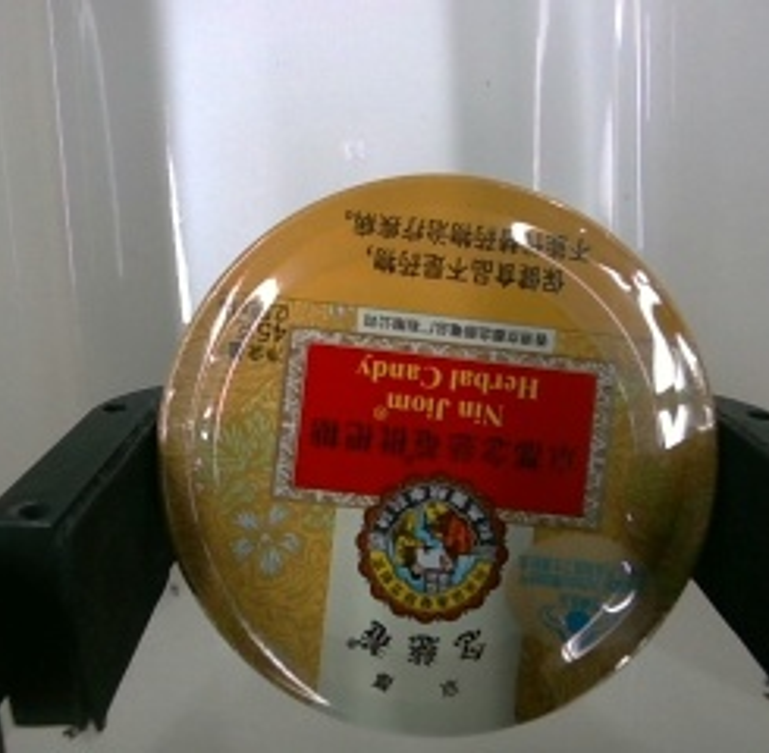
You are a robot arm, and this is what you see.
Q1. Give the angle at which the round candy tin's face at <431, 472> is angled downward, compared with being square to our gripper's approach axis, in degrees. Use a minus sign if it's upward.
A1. -17

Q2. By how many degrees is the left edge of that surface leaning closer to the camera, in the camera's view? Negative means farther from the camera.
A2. 6

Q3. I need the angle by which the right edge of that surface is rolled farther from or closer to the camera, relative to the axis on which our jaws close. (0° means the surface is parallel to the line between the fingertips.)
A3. 0 deg

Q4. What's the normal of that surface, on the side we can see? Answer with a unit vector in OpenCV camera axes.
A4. x=0.04, y=0.01, z=-1.00

